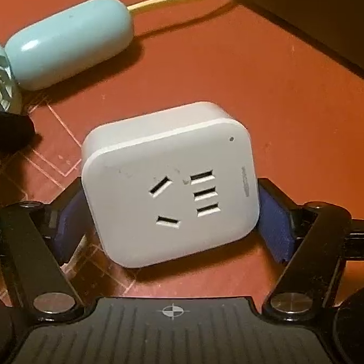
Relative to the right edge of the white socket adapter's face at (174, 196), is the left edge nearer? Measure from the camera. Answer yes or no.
yes
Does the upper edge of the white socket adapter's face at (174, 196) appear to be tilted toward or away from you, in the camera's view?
toward
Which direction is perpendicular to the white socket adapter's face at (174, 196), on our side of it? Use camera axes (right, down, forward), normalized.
x=0.21, y=0.29, z=-0.93
